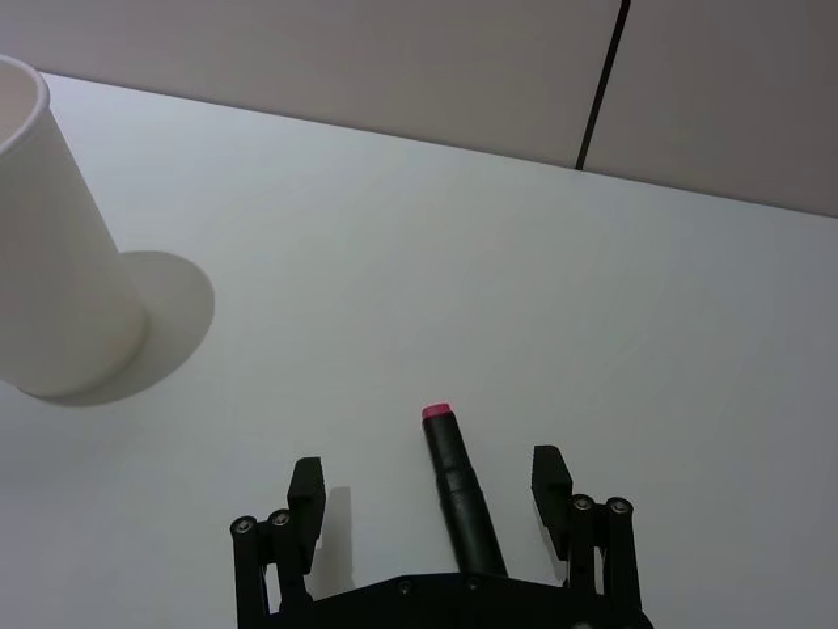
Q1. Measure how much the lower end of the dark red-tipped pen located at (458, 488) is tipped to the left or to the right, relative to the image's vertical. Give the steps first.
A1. Ends: lower (486, 581); upper (433, 404)
Result: Right by 17°

